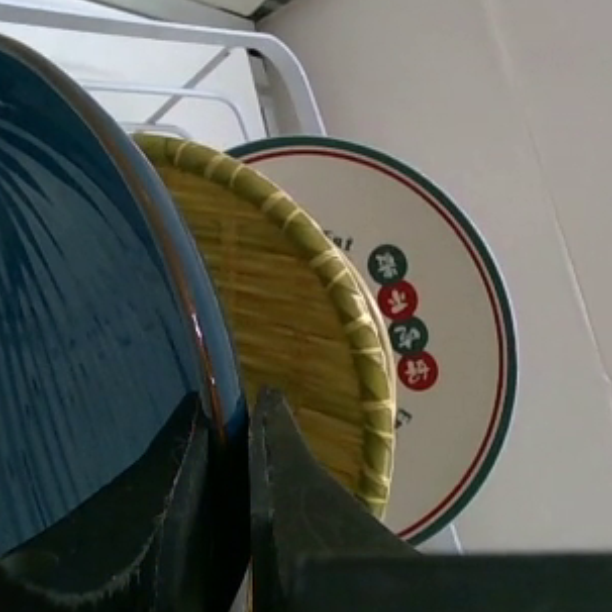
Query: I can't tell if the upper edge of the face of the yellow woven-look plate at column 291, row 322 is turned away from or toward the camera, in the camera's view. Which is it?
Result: Toward the camera
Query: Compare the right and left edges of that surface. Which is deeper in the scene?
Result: The left edge
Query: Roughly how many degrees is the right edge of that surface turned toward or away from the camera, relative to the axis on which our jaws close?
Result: 37 deg toward the camera
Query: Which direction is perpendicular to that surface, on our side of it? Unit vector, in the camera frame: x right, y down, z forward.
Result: [-0.56, 0.17, -0.81]
